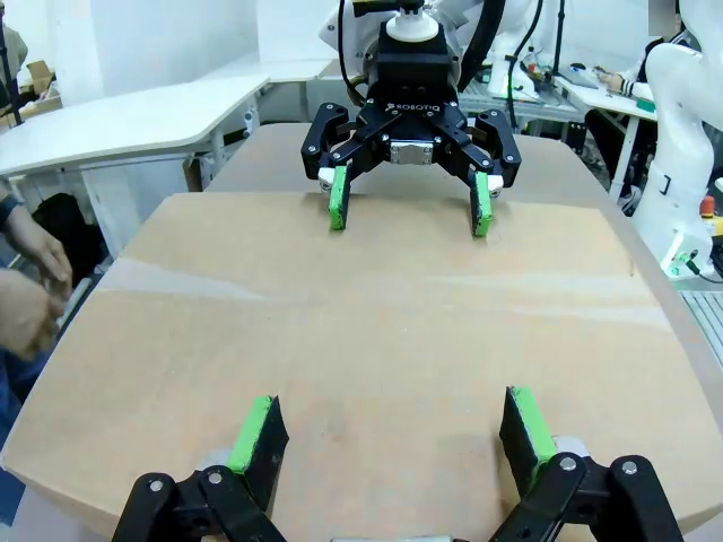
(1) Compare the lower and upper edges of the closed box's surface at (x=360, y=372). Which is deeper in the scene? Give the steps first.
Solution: Normal (right, down, forward): (-0.01, -0.79, -0.62)
Result: Upper
